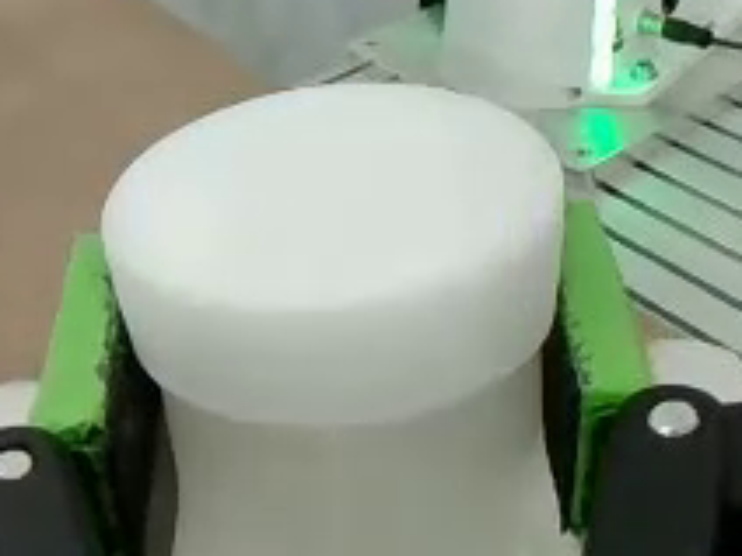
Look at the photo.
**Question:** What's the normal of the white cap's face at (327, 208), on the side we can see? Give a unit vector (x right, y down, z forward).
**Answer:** [-0.07, -0.79, -0.61]

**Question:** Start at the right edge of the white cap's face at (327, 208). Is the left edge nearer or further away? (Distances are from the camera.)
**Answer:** Further away.

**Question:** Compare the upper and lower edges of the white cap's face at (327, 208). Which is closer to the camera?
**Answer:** The lower edge.

